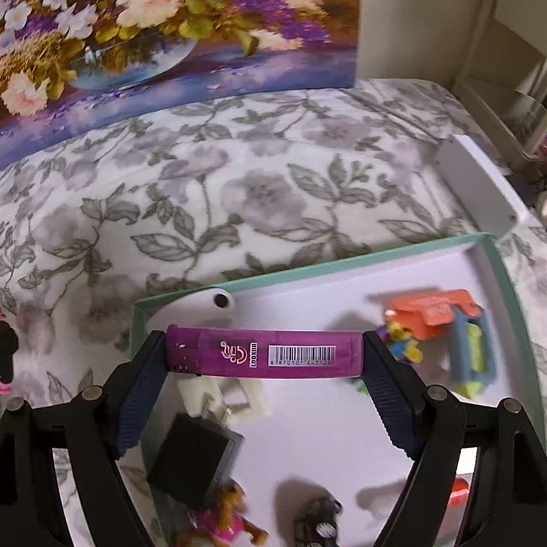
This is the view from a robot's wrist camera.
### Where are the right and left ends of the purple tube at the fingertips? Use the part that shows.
(362, 354) and (164, 349)

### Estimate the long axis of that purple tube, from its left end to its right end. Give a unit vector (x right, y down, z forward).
(1.00, 0.03, 0.04)

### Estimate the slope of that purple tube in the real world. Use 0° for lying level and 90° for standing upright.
3°

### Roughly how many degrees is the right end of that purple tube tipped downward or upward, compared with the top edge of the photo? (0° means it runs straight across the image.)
down by 2°

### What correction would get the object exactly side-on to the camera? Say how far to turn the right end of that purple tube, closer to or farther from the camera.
turn it closer to the camera by 1°

